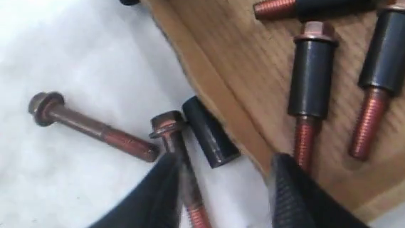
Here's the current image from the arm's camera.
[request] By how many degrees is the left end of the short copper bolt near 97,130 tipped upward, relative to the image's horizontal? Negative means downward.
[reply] 24
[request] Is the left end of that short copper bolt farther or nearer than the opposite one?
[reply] Farther
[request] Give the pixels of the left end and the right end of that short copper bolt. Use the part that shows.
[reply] 30,100 and 157,156
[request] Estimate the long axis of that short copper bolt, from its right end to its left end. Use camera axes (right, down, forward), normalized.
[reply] x=-0.90, y=-0.37, z=0.22
